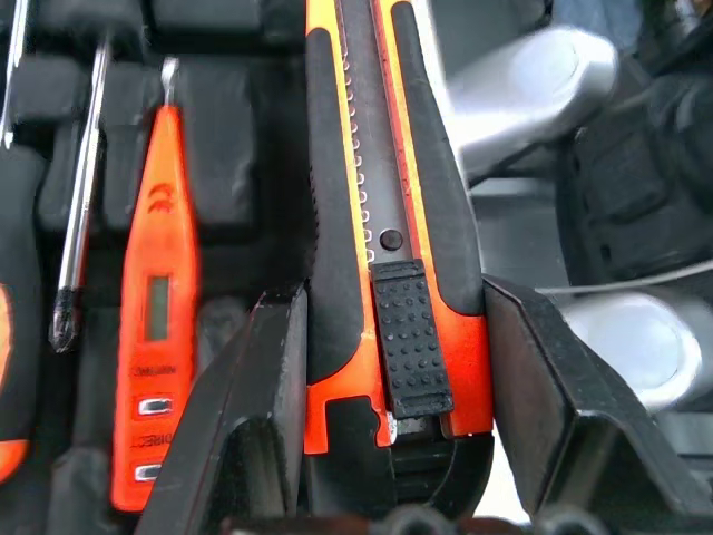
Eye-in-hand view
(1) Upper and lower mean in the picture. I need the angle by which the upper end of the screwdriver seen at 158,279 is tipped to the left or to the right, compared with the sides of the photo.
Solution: 4 degrees right.
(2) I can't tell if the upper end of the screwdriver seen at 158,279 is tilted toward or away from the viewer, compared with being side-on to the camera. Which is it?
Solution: Away.
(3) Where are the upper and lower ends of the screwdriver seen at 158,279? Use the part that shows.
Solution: 175,58 and 142,510
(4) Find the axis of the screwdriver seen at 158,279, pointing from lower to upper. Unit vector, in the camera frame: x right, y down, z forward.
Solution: (-0.08, -0.93, 0.35)
